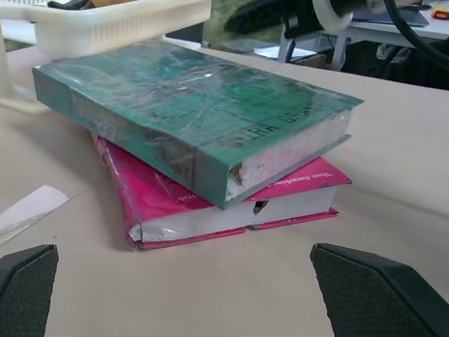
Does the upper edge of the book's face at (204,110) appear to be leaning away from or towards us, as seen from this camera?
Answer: Away from us
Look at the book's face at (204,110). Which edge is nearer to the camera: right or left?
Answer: The left edge
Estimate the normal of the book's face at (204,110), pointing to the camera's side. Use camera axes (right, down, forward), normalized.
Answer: [0.12, -0.87, -0.48]
